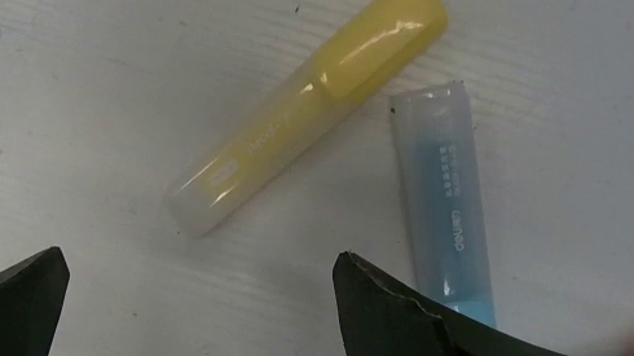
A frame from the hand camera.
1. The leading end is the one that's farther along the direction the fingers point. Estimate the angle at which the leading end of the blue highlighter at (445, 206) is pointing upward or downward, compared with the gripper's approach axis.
42 degrees up
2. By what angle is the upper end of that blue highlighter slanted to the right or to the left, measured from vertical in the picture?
9 degrees left
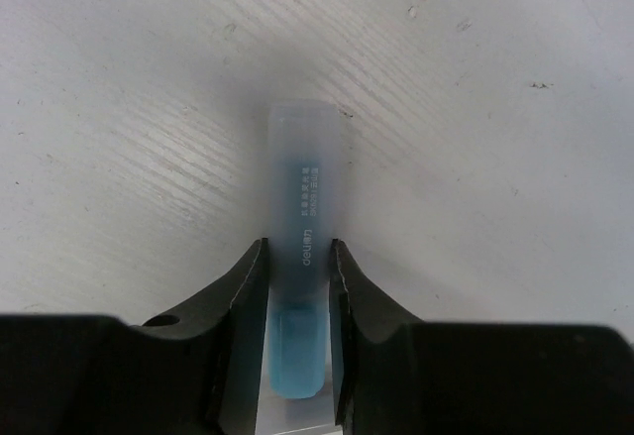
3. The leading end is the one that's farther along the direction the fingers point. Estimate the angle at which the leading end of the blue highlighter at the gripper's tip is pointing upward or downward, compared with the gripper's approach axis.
54 degrees up
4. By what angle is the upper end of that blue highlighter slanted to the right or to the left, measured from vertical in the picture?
2 degrees right
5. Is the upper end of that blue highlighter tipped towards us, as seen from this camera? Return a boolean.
True
